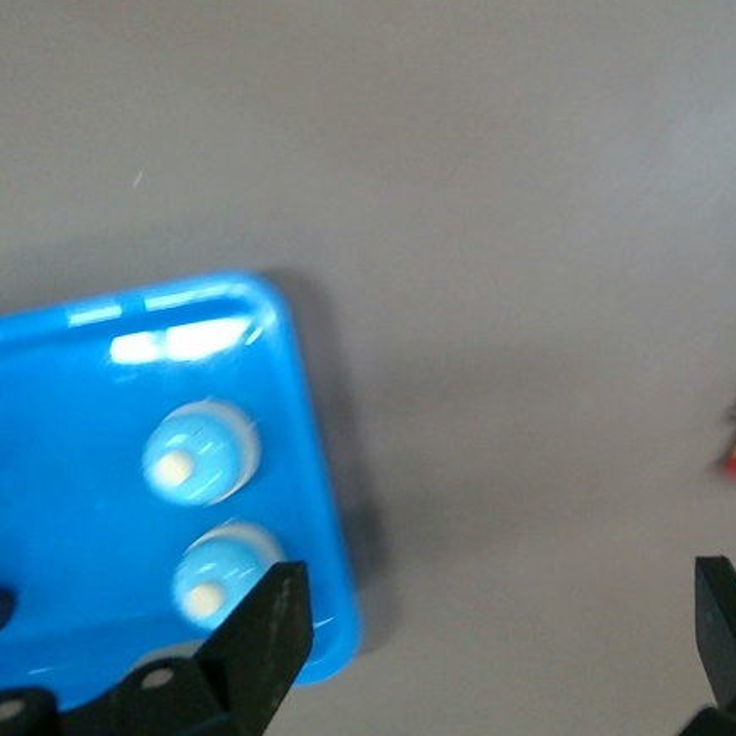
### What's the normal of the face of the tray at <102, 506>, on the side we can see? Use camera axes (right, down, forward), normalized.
[-0.28, 0.16, -0.95]

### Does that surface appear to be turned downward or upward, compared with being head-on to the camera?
Down

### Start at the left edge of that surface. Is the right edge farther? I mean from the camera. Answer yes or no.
No

